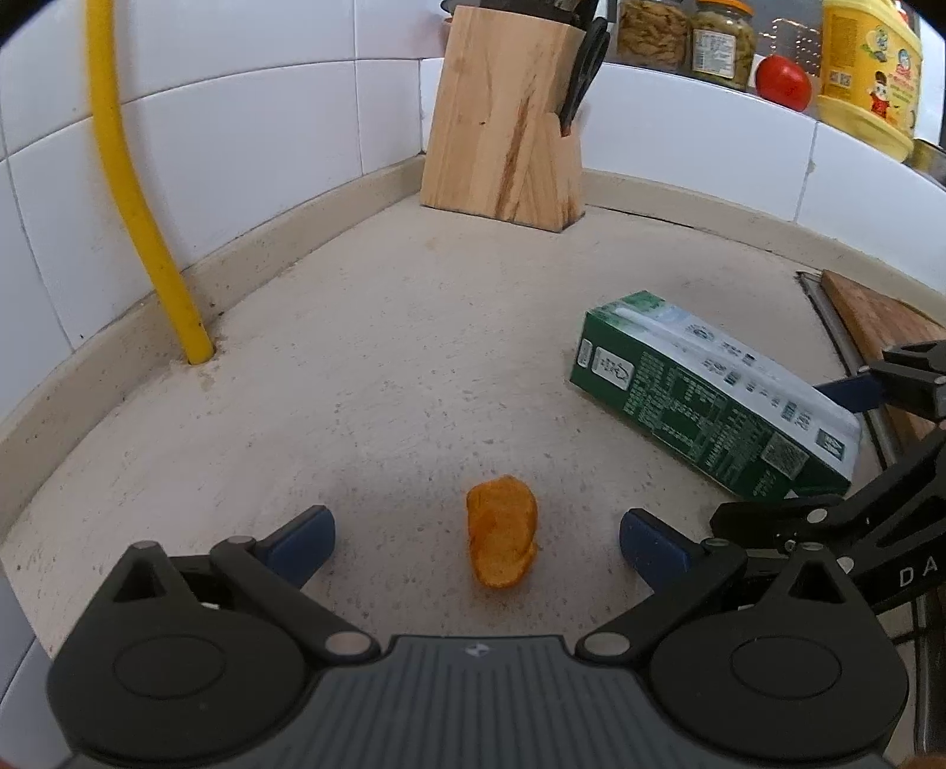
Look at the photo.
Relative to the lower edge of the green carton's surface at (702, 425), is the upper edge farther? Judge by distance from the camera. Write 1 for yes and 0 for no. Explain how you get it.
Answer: Normal (right, down, forward): (-0.77, 0.37, -0.53)
Result: 0
